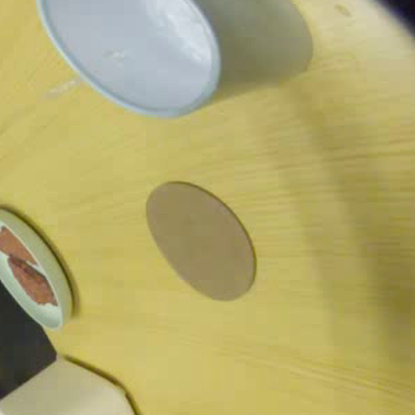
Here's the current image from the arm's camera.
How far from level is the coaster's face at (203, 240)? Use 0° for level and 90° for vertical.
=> 0 deg
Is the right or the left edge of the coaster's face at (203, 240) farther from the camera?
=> left
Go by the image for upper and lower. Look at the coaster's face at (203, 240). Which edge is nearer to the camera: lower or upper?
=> upper
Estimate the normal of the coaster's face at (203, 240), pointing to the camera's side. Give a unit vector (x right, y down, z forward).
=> (-0.59, 0.39, -0.71)
